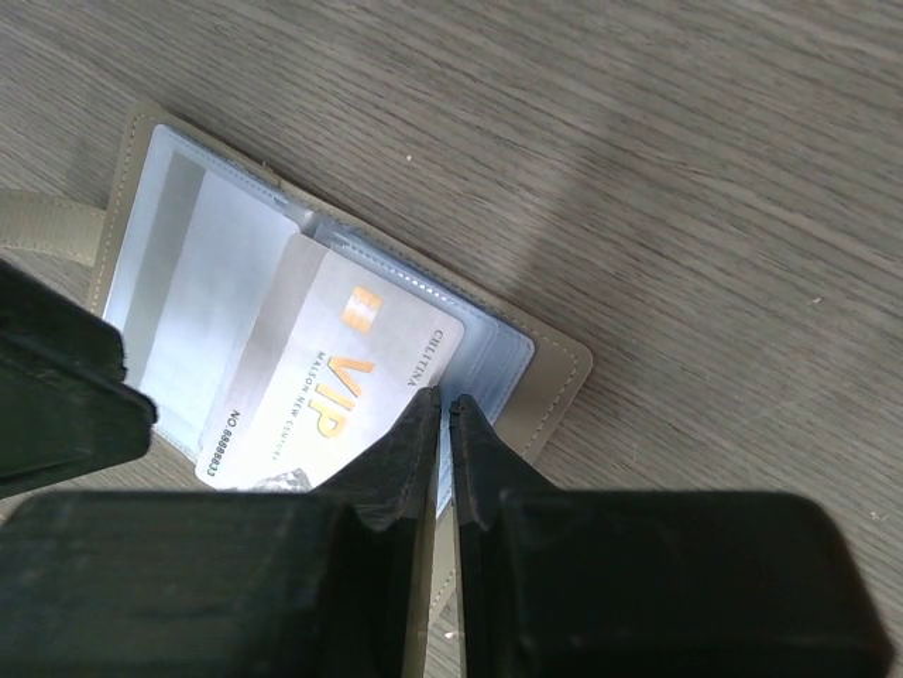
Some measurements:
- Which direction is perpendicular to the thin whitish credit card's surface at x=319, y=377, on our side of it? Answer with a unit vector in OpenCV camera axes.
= (-0.28, 0.15, -0.95)
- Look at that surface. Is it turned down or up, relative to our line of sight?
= Down
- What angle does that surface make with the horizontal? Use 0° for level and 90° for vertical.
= 3 degrees
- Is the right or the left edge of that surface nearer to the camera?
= Right
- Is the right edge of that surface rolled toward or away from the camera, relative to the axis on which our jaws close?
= Toward
